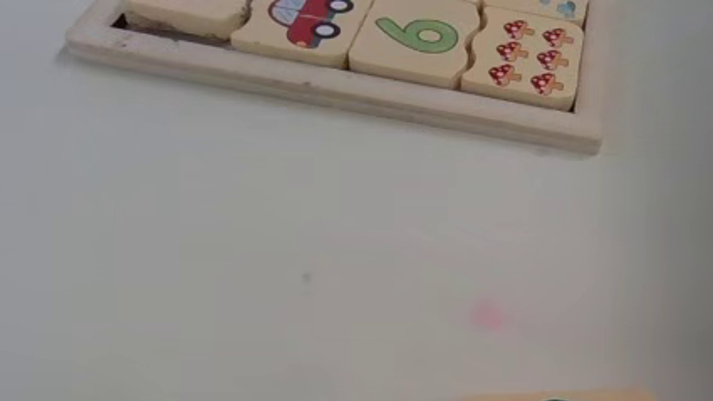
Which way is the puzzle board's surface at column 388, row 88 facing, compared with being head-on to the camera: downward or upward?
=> Up.
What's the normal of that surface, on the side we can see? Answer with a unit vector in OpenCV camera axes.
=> (-0.04, -0.71, -0.71)
